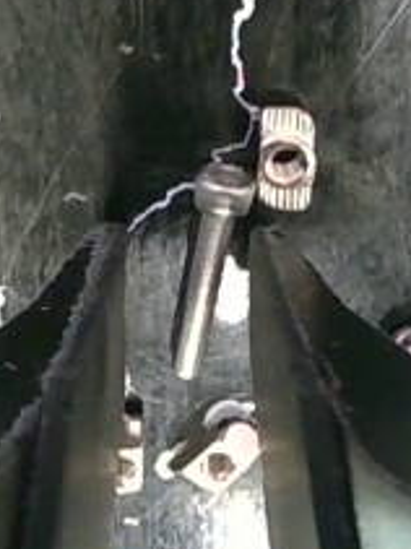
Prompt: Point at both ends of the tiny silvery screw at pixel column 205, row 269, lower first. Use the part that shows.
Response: column 179, row 377 and column 231, row 164

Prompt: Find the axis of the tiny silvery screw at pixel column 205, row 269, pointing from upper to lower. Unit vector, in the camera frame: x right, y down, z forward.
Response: x=-0.20, y=0.82, z=0.54

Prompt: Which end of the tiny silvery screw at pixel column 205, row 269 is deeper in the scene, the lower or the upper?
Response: Lower

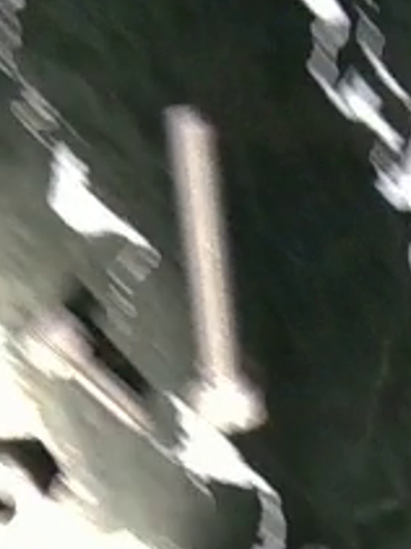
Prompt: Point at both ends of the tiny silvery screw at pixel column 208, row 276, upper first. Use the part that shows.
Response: column 188, row 106 and column 227, row 433

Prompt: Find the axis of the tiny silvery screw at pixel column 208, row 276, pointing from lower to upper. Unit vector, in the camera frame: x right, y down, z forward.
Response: x=-0.11, y=-0.98, z=-0.16

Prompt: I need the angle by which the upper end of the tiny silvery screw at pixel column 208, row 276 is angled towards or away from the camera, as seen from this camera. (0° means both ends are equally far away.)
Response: Towards by 10°

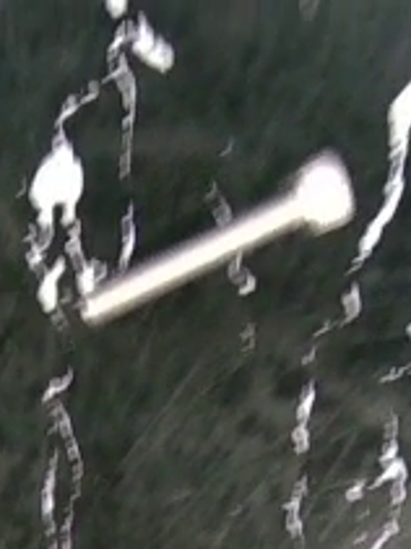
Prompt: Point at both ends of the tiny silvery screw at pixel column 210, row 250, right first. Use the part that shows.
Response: column 350, row 183 and column 79, row 313

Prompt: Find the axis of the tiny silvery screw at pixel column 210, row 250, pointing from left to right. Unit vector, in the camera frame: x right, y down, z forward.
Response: x=0.91, y=-0.40, z=0.06

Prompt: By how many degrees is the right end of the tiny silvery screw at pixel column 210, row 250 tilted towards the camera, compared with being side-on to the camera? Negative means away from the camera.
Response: -4

